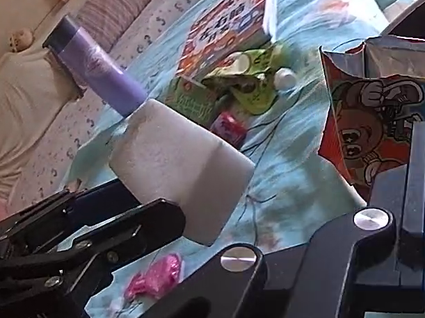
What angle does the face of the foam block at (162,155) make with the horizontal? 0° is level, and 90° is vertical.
16 degrees
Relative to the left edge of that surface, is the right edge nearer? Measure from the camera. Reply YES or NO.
YES
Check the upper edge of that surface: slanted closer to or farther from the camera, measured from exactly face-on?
farther from the camera
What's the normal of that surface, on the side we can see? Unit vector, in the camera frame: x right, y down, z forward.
x=-0.71, y=-0.33, z=-0.62
